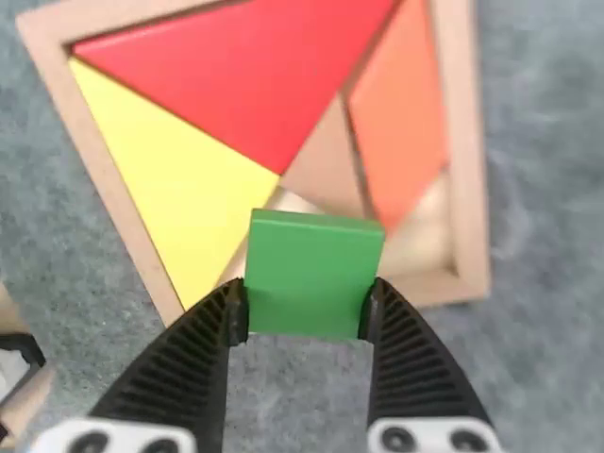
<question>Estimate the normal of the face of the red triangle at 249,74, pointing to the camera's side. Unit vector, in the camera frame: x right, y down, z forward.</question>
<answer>[-0.04, 0.43, -0.90]</answer>
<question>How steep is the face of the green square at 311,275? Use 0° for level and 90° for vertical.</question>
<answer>3 degrees</answer>
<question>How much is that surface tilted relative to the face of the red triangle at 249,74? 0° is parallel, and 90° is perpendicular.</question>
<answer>4 degrees</answer>
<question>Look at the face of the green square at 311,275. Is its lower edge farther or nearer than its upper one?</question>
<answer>farther</answer>
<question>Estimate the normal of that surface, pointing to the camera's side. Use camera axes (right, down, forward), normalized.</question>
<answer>[-0.01, 0.48, -0.88]</answer>
